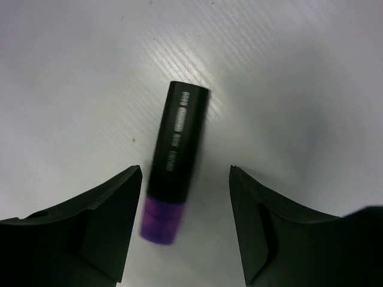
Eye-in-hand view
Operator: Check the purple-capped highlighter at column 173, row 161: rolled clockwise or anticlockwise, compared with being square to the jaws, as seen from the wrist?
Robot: clockwise
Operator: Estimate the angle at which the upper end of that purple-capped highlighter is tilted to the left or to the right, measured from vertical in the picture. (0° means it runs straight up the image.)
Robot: 13° to the right
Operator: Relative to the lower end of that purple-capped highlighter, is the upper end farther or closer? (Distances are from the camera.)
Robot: closer
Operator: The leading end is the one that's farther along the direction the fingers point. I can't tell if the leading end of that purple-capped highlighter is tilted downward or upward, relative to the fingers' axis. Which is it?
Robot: upward
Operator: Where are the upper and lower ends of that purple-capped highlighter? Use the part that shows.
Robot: column 191, row 84 and column 154, row 242
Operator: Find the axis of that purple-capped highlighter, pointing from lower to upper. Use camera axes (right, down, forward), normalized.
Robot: x=0.24, y=-0.95, z=-0.18
